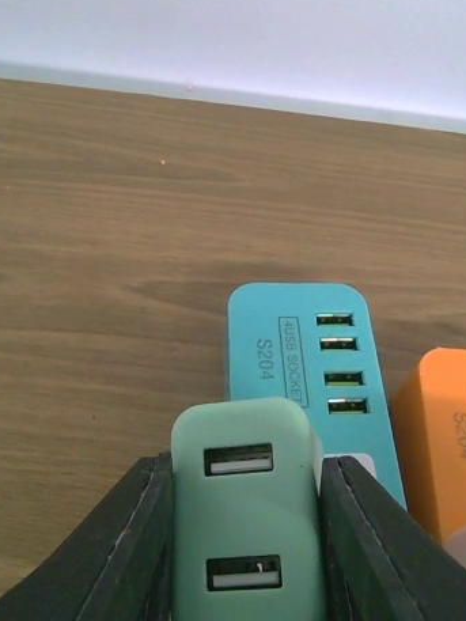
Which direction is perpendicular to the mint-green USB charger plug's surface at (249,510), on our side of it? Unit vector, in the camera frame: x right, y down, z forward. (-0.17, -0.45, -0.88)
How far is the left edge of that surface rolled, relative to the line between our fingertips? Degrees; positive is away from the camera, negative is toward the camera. 8
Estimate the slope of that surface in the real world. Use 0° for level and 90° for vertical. 14°.
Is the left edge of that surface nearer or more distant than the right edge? More distant.
